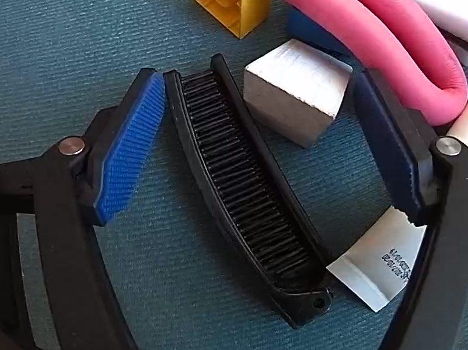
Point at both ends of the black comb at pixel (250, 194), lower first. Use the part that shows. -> (323, 315) and (187, 64)
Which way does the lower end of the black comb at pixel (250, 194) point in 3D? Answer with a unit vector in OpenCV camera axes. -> x=0.42, y=0.89, z=-0.18
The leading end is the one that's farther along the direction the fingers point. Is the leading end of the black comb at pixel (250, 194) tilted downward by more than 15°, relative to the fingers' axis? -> no
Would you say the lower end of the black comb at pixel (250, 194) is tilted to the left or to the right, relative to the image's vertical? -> right
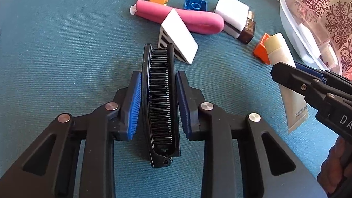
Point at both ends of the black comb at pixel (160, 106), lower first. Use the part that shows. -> (164, 167) and (157, 43)
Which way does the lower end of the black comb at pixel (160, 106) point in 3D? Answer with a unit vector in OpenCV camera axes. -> x=0.09, y=0.99, z=-0.09
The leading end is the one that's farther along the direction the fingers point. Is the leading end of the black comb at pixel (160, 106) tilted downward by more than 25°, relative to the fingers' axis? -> no
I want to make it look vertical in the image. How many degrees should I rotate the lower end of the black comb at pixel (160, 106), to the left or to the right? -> turn it 3° left
